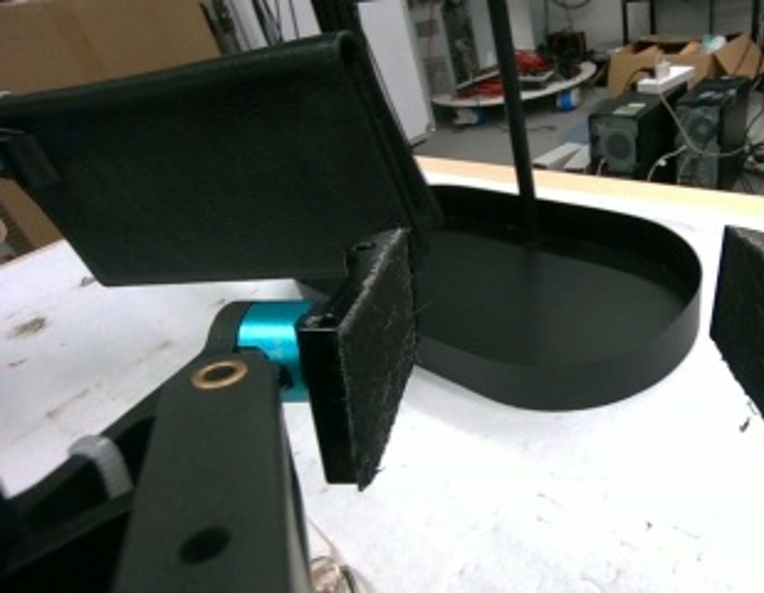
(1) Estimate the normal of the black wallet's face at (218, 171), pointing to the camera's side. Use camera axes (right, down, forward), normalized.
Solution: [-0.40, 0.63, -0.67]
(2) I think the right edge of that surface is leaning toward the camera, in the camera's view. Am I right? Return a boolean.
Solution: True
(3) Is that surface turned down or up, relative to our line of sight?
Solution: Down
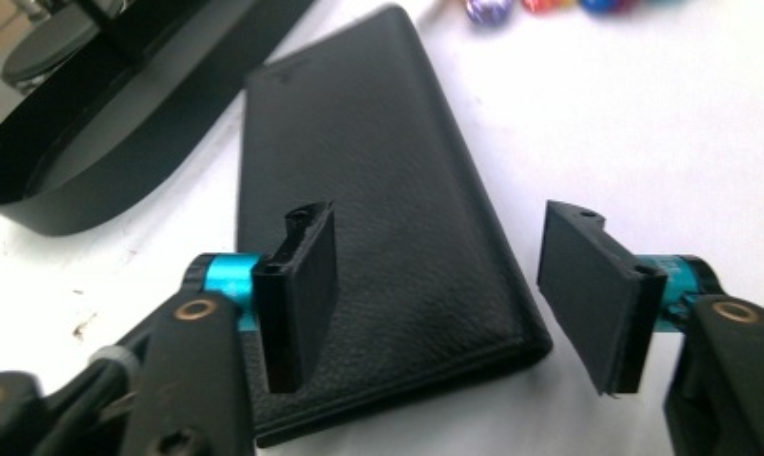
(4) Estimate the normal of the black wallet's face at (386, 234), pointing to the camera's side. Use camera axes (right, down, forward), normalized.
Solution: [-0.37, -0.52, -0.77]
